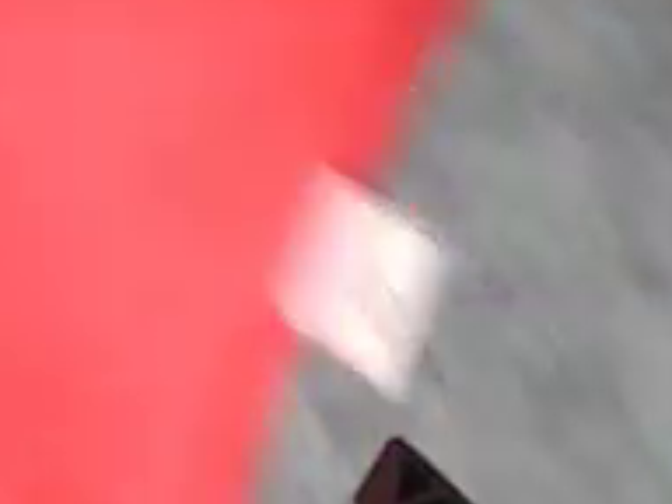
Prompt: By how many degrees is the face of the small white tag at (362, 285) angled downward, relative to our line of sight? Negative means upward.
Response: 17

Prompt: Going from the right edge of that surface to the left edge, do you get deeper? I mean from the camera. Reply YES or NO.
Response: NO

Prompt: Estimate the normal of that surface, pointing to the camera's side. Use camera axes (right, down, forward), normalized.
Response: (0.12, 0.27, -0.95)

